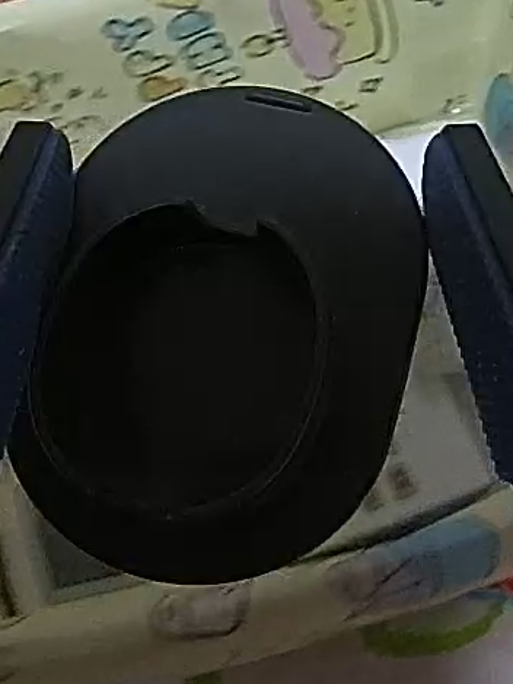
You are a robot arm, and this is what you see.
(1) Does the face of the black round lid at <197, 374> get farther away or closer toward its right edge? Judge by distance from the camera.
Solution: closer
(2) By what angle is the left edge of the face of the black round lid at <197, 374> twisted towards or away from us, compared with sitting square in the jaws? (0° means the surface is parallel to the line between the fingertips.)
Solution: 6 deg away from us
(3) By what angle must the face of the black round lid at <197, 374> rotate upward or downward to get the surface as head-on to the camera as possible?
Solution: turn it 1 deg downward
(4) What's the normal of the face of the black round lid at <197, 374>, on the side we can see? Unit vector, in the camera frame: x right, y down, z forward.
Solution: x=-0.09, y=-0.05, z=-0.99
